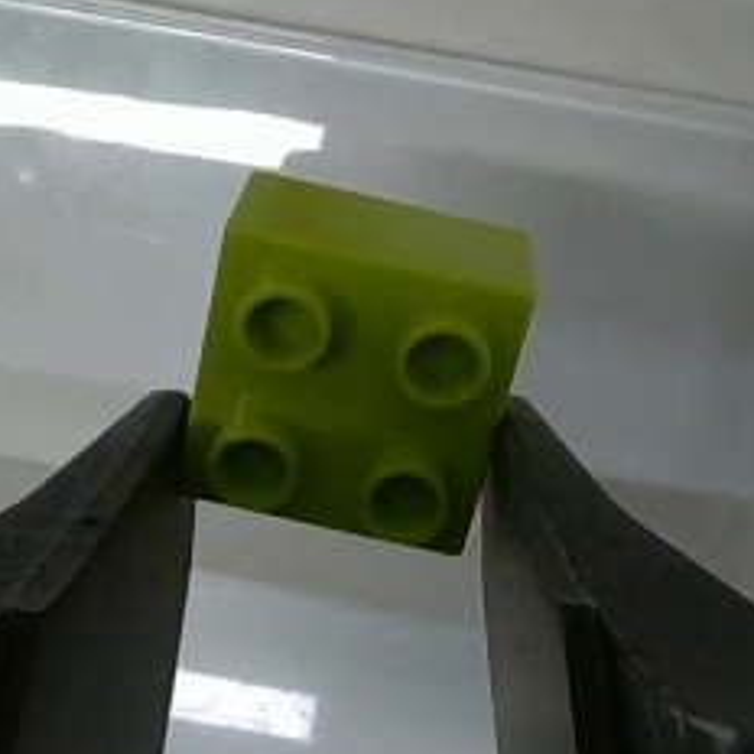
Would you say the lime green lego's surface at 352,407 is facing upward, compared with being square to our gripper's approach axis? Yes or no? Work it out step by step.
Normal (right, down, forward): (-0.04, 0.42, -0.90)
Fingers: (0.01, -0.82, 0.57)
Result: yes

